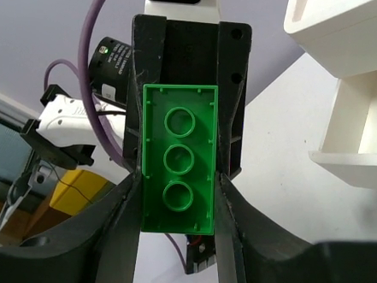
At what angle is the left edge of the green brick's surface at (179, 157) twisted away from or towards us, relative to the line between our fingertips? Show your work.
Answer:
Normal (right, down, forward): [-0.03, -0.02, -1.00]
Line between the fingertips: [1.00, 0.01, -0.02]
Result: away by 1 deg
